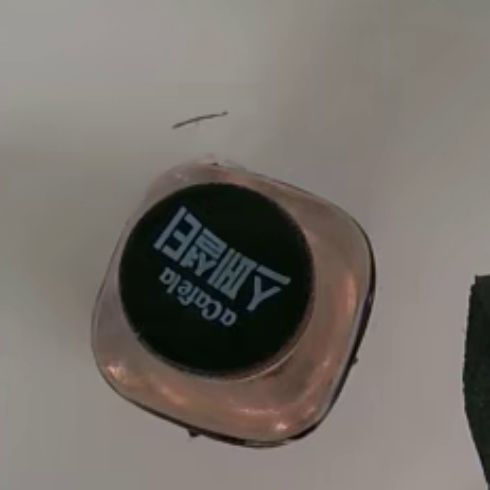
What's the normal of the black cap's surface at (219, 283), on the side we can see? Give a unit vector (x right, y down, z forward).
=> (-0.06, -0.13, -0.99)
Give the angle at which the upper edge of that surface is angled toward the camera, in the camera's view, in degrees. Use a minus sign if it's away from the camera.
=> -5
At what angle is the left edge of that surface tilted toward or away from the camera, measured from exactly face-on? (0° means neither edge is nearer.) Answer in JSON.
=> {"direction": "away", "degrees": 5}
